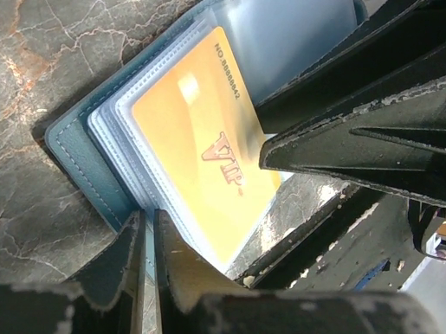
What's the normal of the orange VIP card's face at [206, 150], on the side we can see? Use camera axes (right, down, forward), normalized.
[0.76, 0.13, -0.63]
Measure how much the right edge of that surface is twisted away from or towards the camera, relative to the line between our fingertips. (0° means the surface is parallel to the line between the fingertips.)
away by 39°
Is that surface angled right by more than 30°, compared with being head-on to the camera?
yes
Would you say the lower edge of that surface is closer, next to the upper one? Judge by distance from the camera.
no
